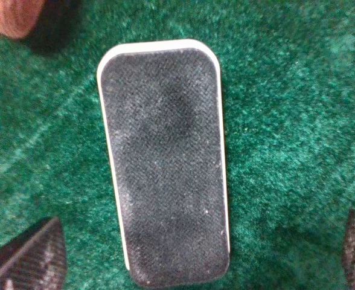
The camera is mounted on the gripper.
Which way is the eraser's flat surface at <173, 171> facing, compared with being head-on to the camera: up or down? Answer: Down
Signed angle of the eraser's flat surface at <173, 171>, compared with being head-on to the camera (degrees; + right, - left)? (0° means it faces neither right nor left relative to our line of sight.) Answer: 3
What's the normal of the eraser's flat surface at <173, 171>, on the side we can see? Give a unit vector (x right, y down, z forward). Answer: x=0.05, y=0.28, z=-0.96
